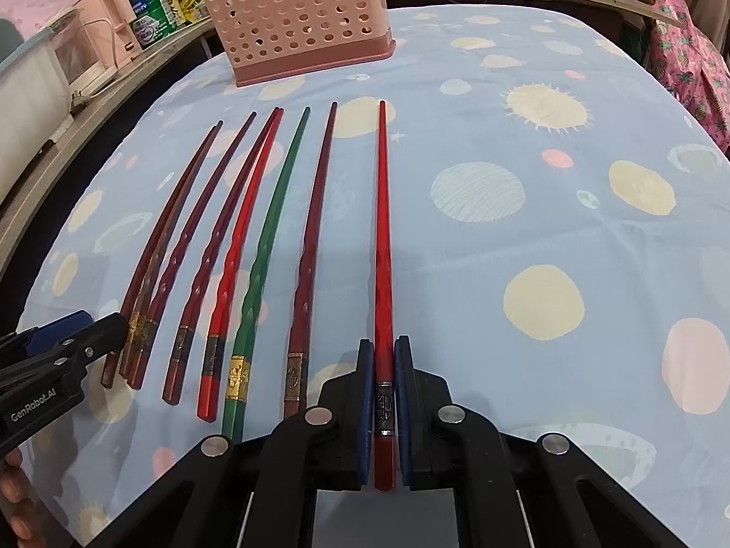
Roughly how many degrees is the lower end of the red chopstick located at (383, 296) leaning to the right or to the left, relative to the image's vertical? Right by 1 degree
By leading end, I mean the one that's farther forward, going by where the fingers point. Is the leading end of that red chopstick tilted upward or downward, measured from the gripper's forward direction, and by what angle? Up by 39 degrees
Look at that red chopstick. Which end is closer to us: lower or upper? Lower
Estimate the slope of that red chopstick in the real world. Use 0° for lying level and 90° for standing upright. 3 degrees
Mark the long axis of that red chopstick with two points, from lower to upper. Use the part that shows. (386, 490) and (382, 101)
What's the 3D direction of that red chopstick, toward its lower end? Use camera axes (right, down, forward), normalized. x=-0.02, y=0.82, z=-0.58
